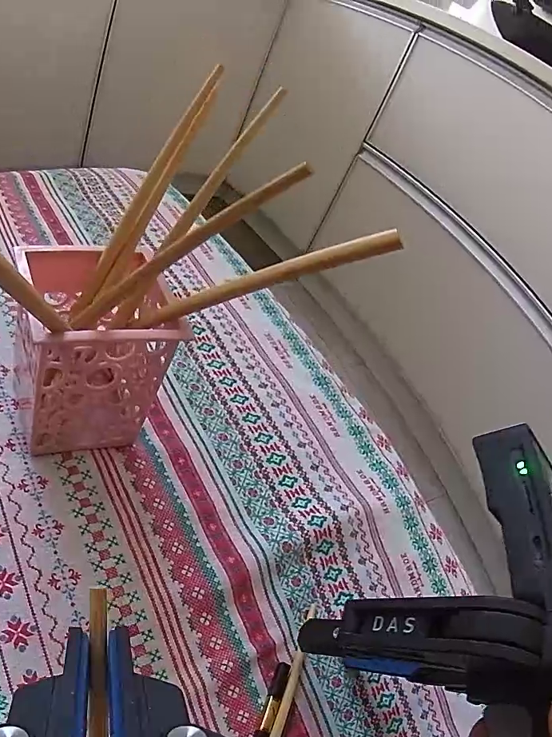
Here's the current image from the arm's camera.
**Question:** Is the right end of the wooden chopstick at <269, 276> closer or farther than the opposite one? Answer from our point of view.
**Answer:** closer

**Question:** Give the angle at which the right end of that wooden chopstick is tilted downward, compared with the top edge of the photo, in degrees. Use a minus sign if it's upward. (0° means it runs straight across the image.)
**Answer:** -18

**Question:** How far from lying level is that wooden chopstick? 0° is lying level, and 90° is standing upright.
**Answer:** 53 degrees

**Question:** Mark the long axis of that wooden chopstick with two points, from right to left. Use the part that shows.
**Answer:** <400, 238> and <139, 324>

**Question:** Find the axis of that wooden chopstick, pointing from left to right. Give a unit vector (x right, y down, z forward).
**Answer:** (0.88, -0.21, -0.43)

